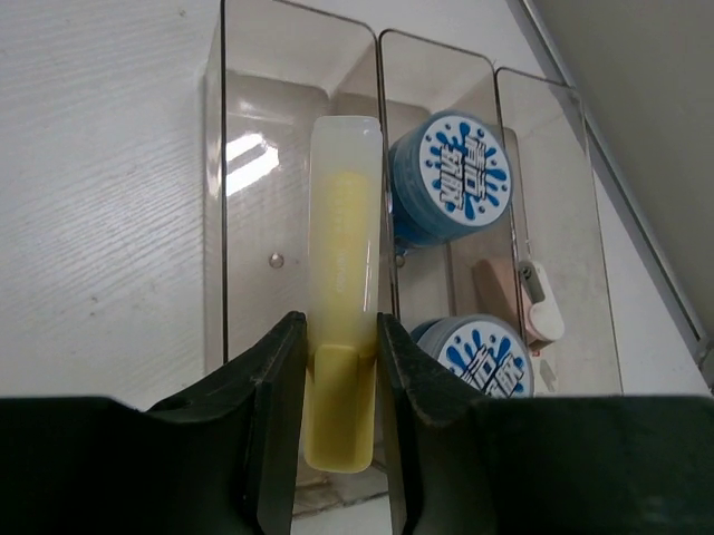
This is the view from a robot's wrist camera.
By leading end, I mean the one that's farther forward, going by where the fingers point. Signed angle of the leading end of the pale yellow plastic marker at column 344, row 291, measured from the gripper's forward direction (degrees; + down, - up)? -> -38
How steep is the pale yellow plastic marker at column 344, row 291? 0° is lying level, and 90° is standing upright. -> 8°
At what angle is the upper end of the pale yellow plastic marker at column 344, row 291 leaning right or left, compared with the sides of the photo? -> 0°
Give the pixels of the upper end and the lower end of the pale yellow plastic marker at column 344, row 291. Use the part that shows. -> column 345, row 115 and column 342, row 472
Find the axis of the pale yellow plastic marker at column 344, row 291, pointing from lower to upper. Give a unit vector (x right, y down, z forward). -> x=0.01, y=-1.00, z=0.04
